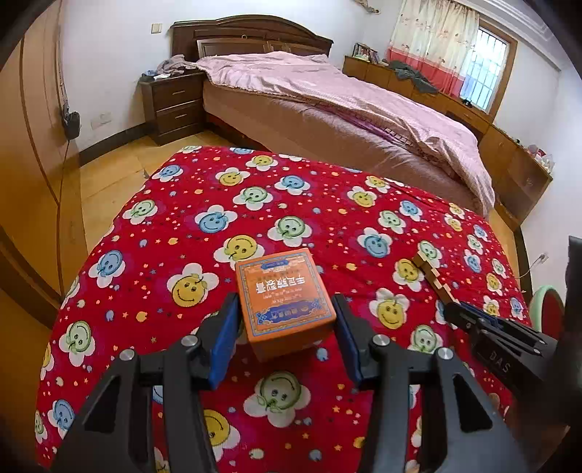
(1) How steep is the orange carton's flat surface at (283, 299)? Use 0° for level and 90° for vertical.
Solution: 6°
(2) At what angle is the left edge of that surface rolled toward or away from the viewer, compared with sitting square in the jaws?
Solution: 1° toward
